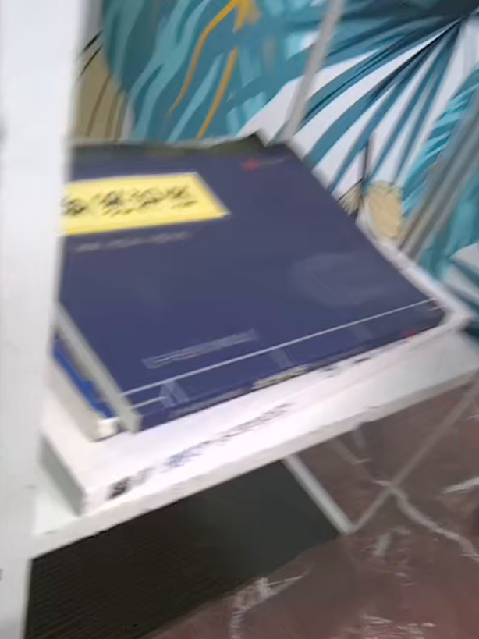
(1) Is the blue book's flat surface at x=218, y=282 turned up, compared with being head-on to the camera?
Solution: Yes.
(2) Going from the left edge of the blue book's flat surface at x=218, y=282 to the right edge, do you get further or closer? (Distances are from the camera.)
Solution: Further.
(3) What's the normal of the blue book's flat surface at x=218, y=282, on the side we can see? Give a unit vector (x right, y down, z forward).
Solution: (0.35, -0.75, -0.56)
